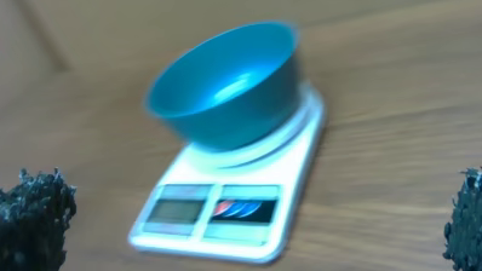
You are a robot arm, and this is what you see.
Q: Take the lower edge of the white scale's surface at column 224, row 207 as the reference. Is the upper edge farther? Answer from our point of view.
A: yes
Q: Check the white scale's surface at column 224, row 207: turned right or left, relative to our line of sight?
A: left
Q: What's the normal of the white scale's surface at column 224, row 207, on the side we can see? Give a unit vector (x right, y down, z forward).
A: x=-0.43, y=-0.66, z=-0.61
